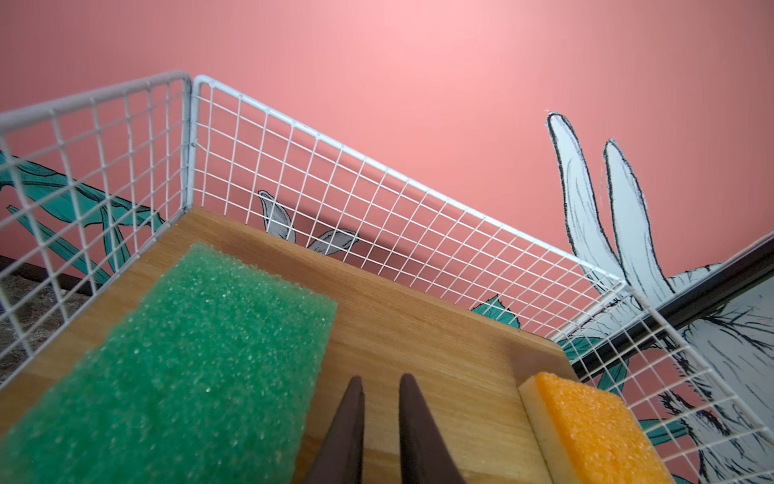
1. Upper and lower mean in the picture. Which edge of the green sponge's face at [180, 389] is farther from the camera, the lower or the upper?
the upper edge
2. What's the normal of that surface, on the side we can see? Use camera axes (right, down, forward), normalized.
[0.46, -0.71, -0.53]
